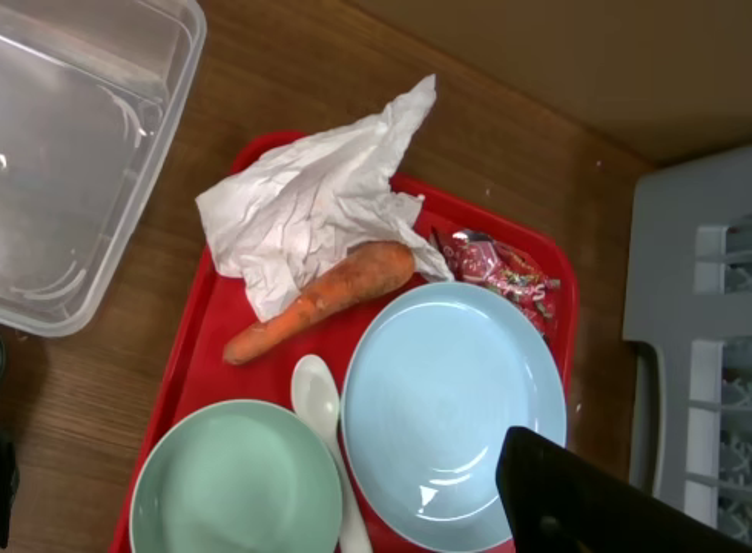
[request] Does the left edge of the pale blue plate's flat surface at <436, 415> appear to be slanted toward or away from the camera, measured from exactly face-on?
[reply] toward
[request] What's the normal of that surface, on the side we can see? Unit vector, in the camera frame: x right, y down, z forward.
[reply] x=0.49, y=-0.16, z=-0.86
